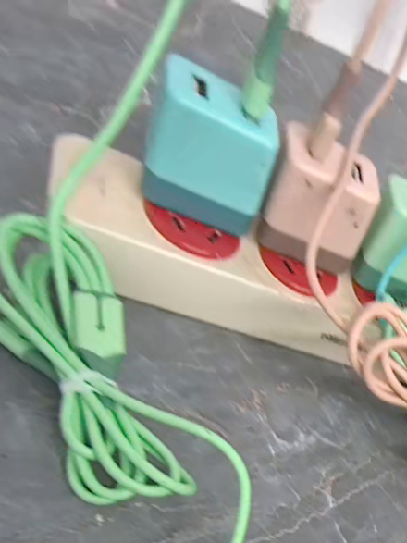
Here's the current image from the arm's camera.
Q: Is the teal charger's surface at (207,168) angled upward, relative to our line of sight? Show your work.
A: Normal (right, down, forward): x=-0.07, y=0.64, z=-0.77
Result: No
